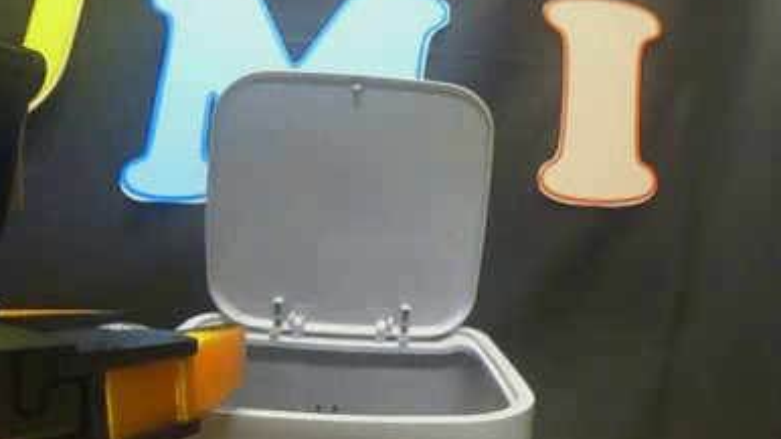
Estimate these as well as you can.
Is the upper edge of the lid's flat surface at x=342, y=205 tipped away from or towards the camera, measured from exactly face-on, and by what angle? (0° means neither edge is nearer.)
9° towards

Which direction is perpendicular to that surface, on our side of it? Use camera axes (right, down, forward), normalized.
[0.13, 0.18, -0.97]

